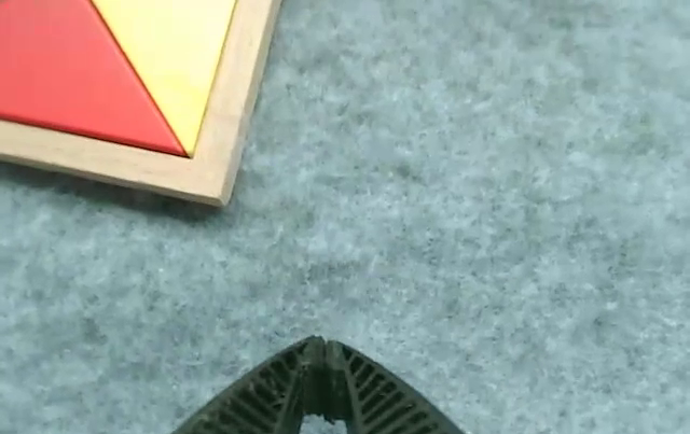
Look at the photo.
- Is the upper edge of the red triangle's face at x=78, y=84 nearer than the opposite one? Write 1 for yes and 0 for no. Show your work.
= Normal (right, down, forward): [0.00, -0.22, -0.97]
Result: 0
